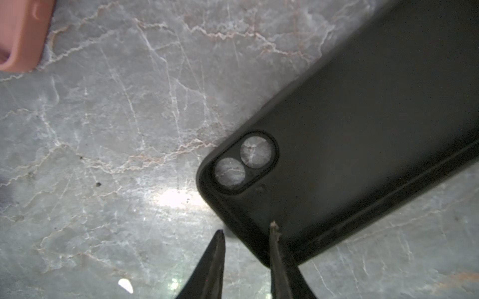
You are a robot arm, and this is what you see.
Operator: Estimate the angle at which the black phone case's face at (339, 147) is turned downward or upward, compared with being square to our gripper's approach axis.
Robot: 14° up
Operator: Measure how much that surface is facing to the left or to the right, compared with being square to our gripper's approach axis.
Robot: 6° left
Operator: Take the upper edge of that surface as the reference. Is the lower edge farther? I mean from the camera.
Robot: Yes
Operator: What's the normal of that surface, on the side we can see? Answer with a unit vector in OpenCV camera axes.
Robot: [-0.13, 0.25, -0.96]
